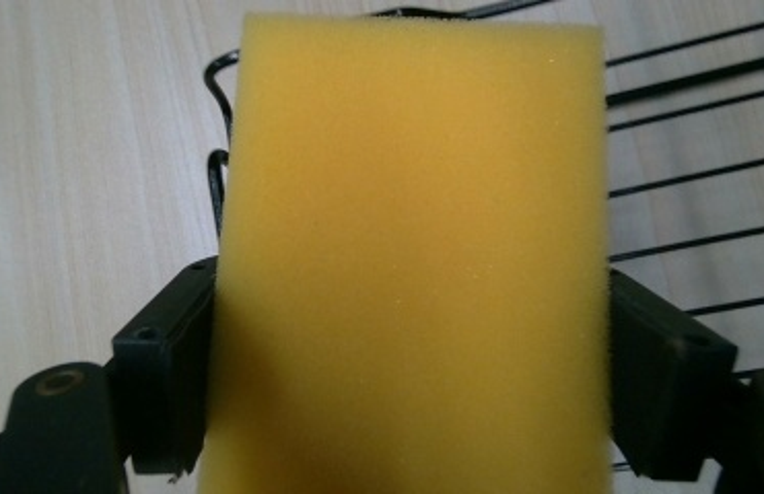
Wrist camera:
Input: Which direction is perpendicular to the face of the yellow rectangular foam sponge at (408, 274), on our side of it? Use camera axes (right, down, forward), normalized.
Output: [0.05, -0.09, -0.99]
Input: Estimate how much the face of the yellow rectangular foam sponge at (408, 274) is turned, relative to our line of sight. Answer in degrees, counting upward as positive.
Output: 2
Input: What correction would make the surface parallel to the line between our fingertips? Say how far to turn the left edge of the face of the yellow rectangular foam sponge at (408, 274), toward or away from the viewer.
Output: turn it 1 degree toward the viewer
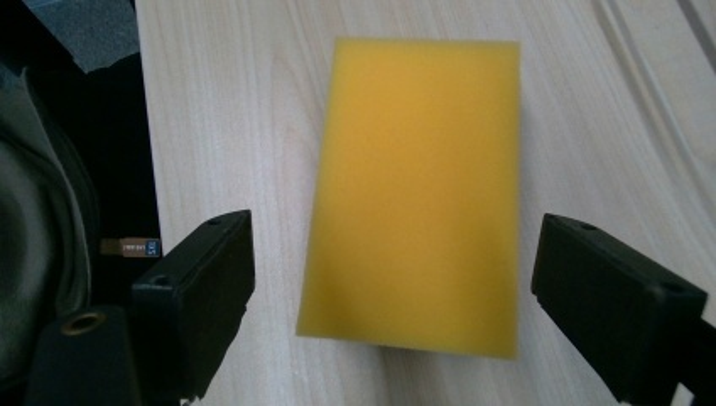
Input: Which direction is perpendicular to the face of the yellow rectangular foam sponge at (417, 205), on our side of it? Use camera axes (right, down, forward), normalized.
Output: [-0.09, -0.21, -0.97]
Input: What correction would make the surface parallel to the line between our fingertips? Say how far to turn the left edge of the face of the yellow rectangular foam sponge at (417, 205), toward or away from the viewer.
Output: turn it 6 degrees toward the viewer
